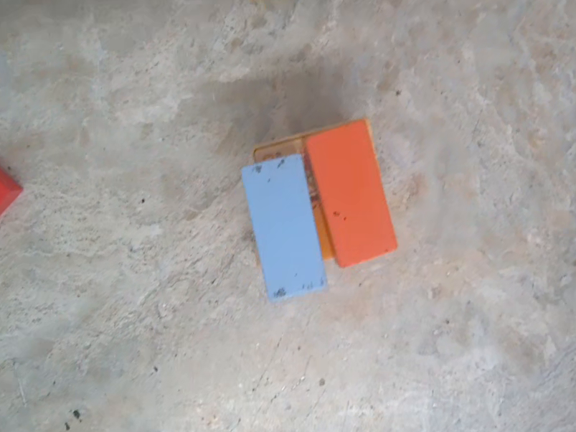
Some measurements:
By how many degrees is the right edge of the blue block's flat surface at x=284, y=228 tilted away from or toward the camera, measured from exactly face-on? away by 5 deg
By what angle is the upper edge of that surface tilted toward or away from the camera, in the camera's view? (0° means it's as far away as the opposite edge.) toward by 8 deg
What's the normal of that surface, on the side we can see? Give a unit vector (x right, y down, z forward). [0.09, 0.11, -0.99]
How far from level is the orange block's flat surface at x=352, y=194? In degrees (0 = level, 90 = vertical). 0 deg
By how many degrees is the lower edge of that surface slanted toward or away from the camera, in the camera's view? away by 4 deg
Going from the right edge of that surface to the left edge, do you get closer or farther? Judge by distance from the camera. closer
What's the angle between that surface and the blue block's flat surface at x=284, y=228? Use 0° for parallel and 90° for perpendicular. 0 deg
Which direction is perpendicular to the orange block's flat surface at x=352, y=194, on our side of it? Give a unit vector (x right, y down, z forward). [0.10, 0.10, -0.99]
